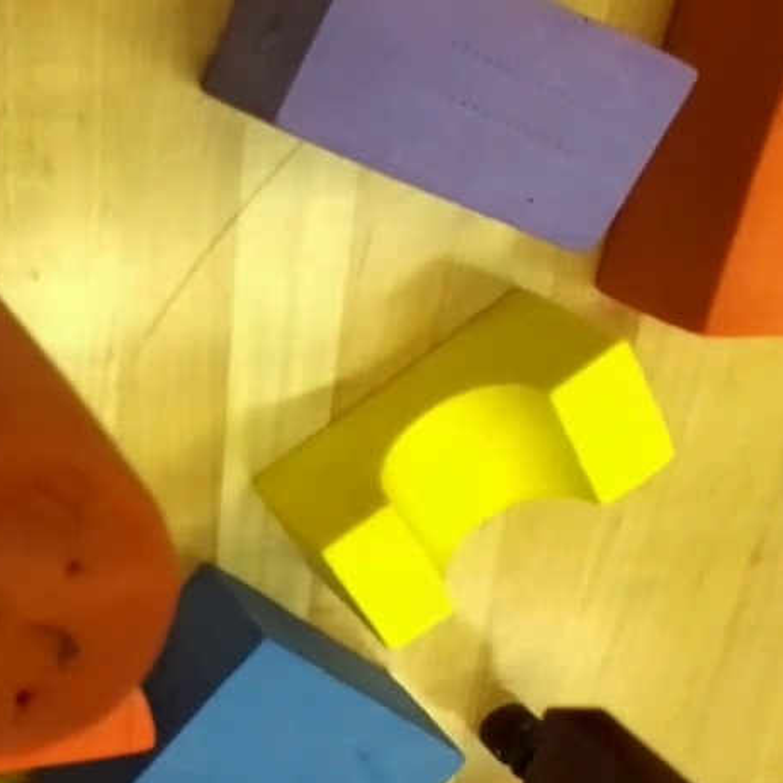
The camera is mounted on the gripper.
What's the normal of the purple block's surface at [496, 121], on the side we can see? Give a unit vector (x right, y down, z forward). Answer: x=0.46, y=0.37, z=-0.81
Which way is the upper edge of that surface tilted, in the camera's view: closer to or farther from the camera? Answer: closer
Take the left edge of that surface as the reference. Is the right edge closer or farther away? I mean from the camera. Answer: farther away
